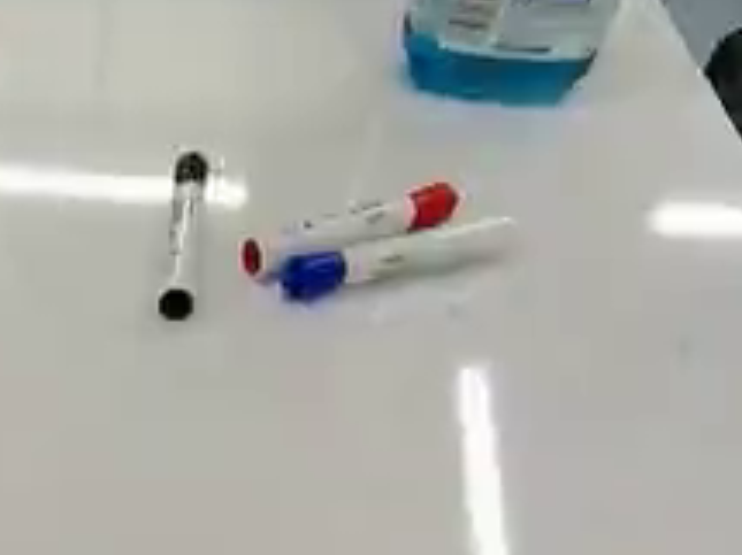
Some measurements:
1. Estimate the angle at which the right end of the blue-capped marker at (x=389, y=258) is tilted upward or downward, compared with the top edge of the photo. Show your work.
Ends: right (x=512, y=233); left (x=277, y=282)
Result: 12 degrees up
